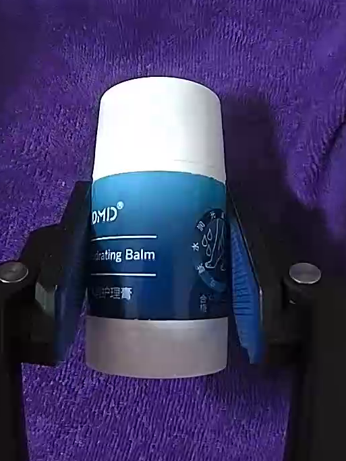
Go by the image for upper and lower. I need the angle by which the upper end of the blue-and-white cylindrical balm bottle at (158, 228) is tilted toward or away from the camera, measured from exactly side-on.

7° away

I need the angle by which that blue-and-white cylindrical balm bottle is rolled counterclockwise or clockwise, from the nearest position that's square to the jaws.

3° clockwise

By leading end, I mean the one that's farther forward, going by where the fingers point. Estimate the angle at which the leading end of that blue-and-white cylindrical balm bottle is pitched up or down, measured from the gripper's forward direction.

49° up

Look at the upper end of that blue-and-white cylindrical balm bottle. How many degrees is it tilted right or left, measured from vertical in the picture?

2° right

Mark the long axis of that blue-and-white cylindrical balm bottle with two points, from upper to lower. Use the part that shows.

(164, 77) and (151, 377)

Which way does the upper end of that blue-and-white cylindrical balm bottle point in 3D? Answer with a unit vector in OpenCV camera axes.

[0.03, -0.99, 0.11]

